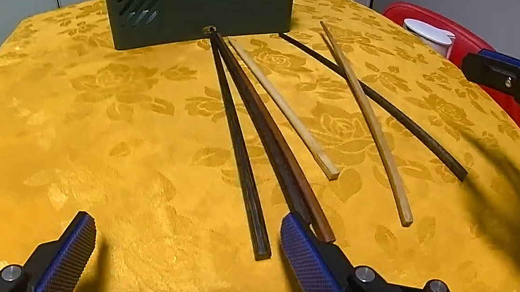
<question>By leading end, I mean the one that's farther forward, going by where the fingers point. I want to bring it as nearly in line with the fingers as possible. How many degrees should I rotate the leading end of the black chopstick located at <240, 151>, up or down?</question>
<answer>Turn it 27 degrees down</answer>
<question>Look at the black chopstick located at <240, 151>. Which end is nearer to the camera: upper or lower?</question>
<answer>The lower end</answer>
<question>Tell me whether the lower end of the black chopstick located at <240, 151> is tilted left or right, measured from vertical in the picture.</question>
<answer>Right</answer>
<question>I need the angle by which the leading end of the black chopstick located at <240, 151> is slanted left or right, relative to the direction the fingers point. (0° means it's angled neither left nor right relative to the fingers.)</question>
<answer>1 degree left</answer>
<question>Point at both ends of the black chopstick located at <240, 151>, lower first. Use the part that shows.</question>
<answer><263, 259> and <212, 43></answer>
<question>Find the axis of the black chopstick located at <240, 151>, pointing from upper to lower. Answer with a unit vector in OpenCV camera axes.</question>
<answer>(0.21, 0.68, -0.70)</answer>
